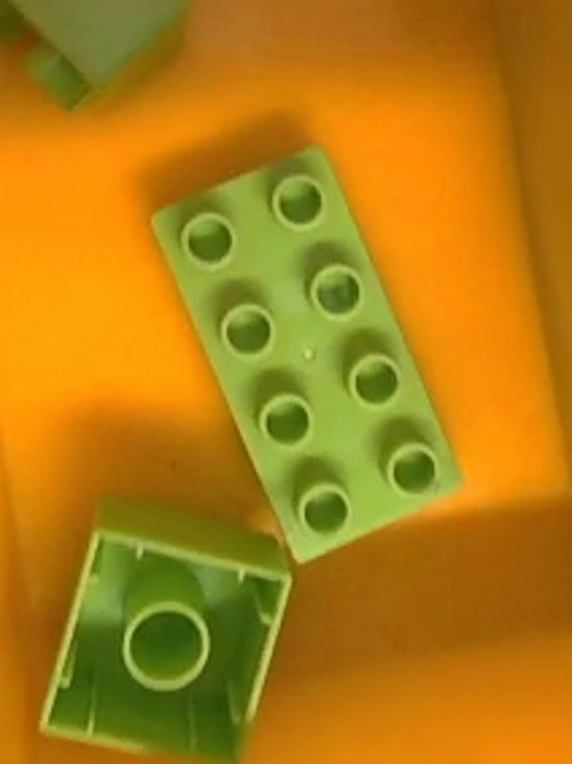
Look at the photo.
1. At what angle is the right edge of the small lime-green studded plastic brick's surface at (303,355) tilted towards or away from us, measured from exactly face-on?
6° away
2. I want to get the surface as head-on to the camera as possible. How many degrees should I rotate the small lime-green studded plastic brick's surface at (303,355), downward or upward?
turn it 7° up
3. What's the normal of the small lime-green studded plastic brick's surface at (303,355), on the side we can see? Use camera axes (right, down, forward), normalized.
x=0.08, y=0.14, z=-0.99
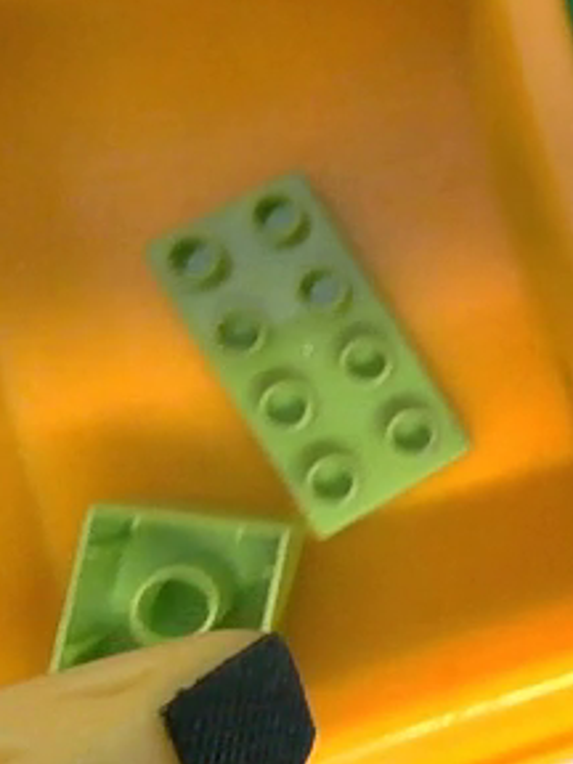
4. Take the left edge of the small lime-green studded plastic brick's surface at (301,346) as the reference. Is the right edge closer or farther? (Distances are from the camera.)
closer
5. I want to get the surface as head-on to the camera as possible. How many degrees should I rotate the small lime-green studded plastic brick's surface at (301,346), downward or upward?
turn it 6° down
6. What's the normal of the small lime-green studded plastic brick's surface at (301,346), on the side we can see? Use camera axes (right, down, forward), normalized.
x=-0.22, y=-0.07, z=-0.97
